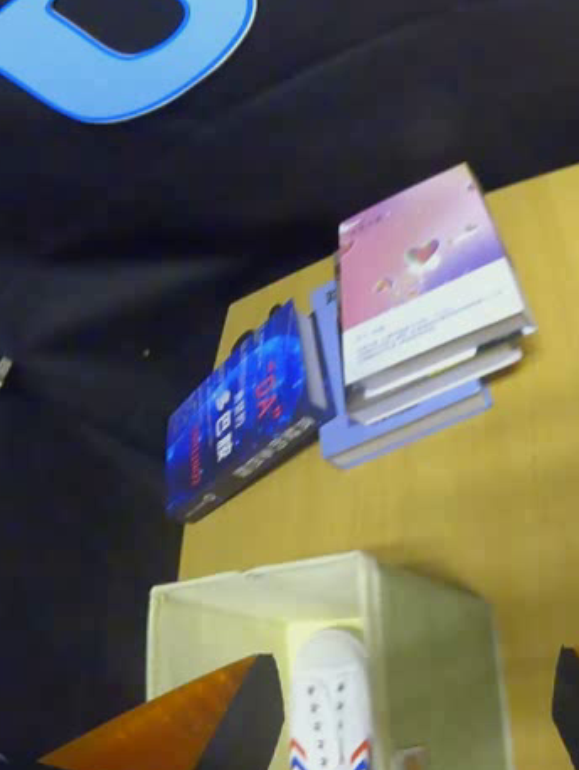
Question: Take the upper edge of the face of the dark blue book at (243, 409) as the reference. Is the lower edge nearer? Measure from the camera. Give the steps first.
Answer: Normal (right, down, forward): [-0.76, -0.37, -0.53]
Result: yes

